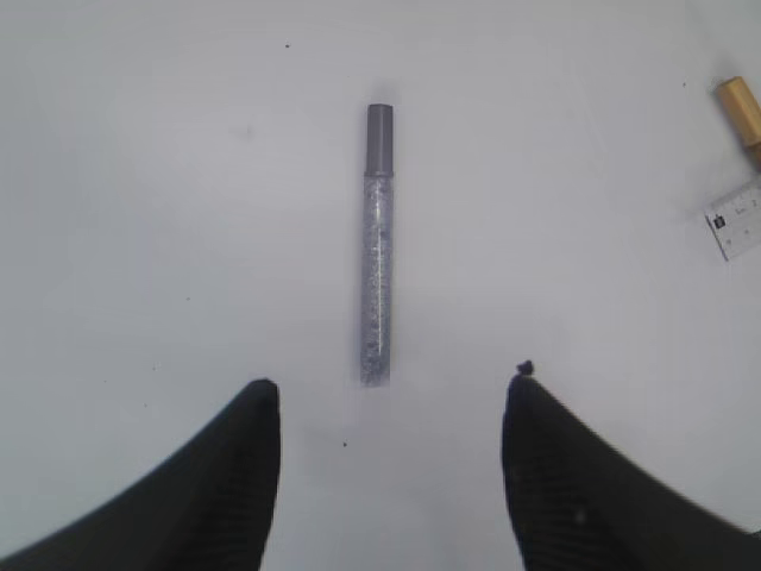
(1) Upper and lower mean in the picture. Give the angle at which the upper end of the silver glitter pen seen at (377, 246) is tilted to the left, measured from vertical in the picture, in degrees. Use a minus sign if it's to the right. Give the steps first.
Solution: Ends: upper (380, 105); lower (374, 386)
Result: -1
